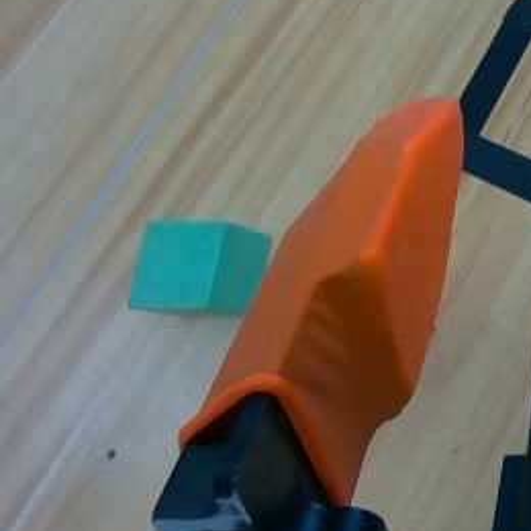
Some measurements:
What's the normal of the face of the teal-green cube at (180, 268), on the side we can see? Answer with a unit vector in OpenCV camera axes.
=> x=-0.50, y=-0.17, z=-0.85
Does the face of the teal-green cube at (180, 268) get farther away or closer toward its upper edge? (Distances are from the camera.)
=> farther away
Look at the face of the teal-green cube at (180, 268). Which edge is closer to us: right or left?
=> the right edge
